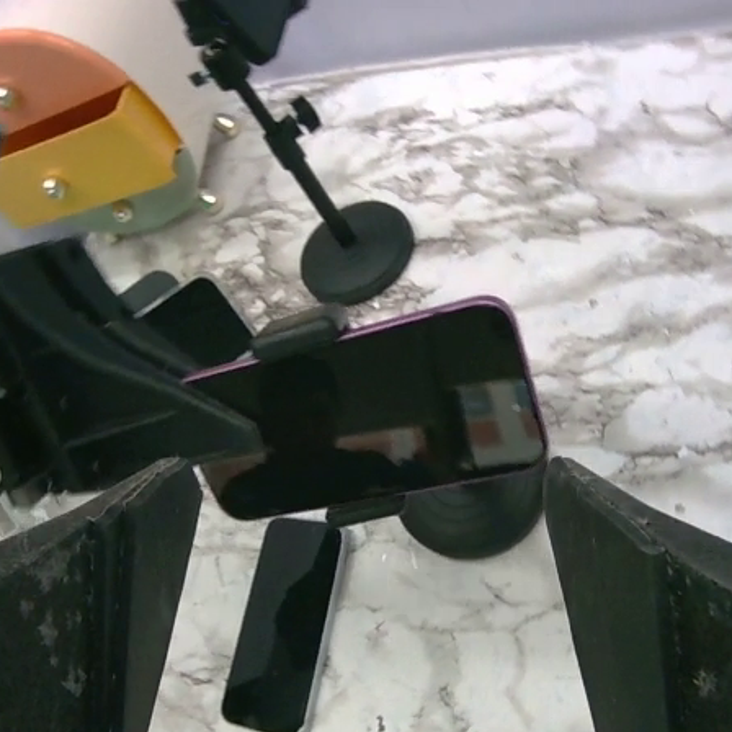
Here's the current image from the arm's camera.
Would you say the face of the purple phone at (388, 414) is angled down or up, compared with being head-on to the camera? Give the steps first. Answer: Normal (right, down, forward): x=-0.21, y=0.35, z=-0.91
Result: down
